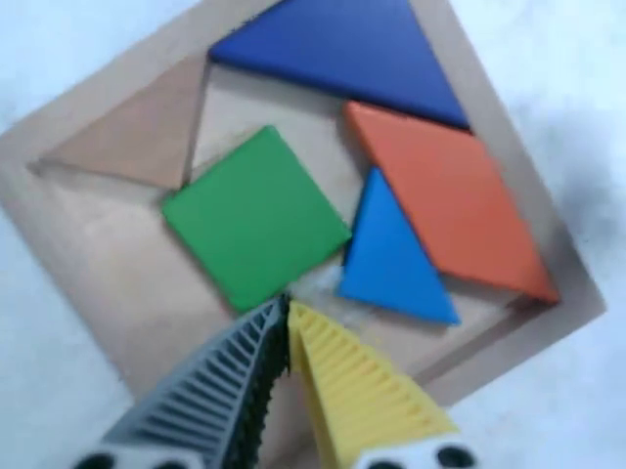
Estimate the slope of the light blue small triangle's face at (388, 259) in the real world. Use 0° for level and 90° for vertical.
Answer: 3°
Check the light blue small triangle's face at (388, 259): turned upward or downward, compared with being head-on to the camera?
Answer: down
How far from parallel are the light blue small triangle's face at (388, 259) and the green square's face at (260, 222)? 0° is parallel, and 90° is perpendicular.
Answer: 4°
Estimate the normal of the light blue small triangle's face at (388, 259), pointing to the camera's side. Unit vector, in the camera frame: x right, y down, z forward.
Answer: [0.06, 0.12, -0.99]
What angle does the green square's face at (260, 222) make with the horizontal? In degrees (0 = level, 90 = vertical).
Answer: 3°
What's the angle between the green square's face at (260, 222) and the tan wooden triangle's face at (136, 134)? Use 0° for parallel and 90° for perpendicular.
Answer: 5°
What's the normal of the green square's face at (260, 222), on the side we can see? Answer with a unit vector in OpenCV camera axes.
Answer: [-0.01, 0.11, -0.99]
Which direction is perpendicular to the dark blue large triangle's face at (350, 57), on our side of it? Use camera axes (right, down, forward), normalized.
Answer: [0.03, 0.08, -1.00]
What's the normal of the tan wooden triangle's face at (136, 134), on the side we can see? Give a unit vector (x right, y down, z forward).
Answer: [0.04, 0.19, -0.98]
